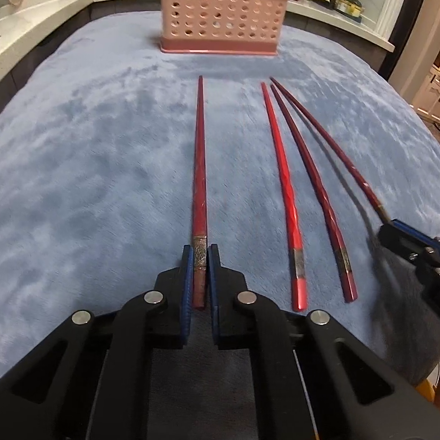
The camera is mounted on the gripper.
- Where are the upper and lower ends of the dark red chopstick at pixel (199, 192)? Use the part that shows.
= (199, 75) and (199, 308)
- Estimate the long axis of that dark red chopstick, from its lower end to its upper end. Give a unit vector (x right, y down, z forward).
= x=-0.05, y=-0.87, z=0.49
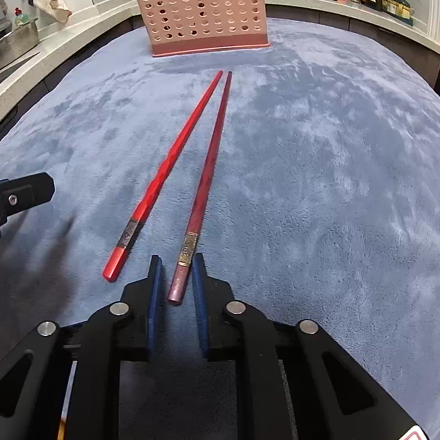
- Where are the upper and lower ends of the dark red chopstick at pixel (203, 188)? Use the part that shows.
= (230, 71) and (172, 304)
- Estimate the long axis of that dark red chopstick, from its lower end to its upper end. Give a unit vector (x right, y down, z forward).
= x=0.17, y=-0.85, z=0.50
